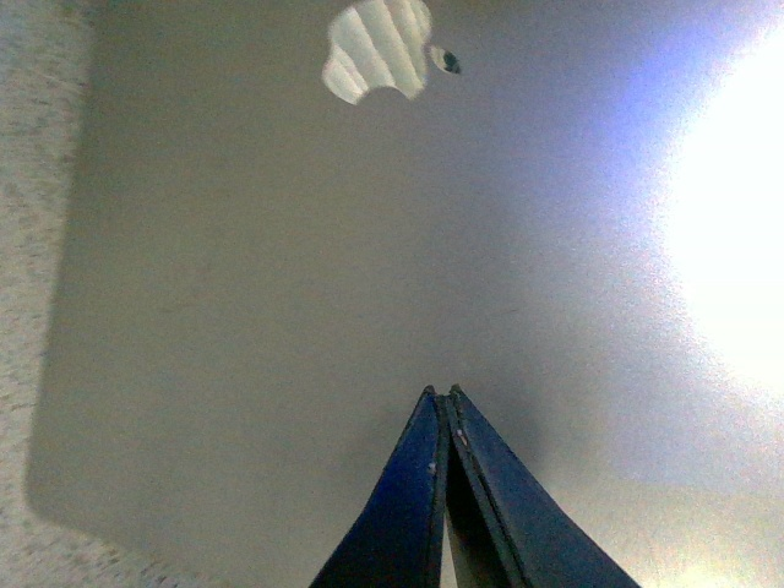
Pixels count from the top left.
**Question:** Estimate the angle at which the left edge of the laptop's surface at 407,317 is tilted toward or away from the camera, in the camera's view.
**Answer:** away by 23 degrees

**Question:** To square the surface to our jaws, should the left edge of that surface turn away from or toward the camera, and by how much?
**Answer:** turn it toward the camera by 26 degrees

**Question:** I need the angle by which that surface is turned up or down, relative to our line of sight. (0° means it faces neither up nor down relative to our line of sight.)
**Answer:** up by 2 degrees

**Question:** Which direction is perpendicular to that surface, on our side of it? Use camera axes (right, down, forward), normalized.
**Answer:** x=-0.42, y=-0.07, z=-0.90

